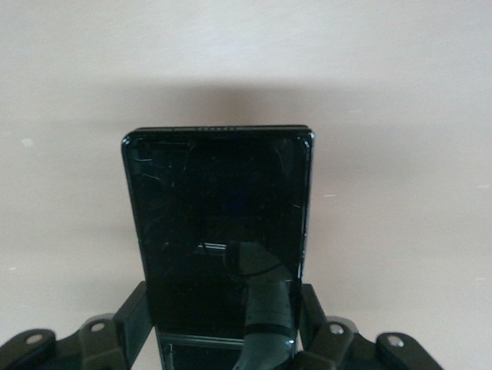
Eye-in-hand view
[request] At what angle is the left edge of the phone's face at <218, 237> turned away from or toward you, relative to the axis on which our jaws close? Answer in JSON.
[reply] {"direction": "away", "degrees": 4}
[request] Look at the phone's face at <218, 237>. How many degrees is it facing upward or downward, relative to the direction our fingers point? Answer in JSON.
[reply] {"direction": "down", "degrees": 13}
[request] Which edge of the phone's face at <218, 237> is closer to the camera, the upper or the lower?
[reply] The upper edge
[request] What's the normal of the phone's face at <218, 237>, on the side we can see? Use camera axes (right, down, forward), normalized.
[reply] [-0.06, 0.34, -0.94]
